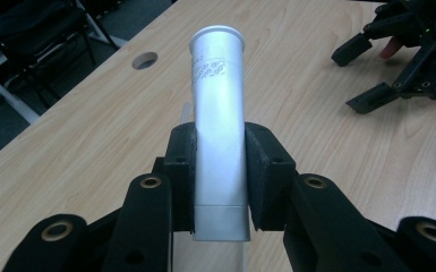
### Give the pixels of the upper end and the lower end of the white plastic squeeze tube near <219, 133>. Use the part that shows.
<215, 25> and <224, 240>

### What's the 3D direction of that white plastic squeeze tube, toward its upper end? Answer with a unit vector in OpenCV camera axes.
[-0.04, -0.95, 0.31]

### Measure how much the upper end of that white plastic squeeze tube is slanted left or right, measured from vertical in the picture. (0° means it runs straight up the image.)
2 degrees left.

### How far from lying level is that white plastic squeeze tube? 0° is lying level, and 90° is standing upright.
18 degrees.

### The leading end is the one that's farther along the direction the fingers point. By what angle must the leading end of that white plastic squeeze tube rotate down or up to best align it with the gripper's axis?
Turn it 54 degrees down.

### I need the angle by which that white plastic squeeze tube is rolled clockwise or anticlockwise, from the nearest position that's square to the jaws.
1 degree anticlockwise.

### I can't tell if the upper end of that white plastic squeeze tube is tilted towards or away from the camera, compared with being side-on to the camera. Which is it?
Away.

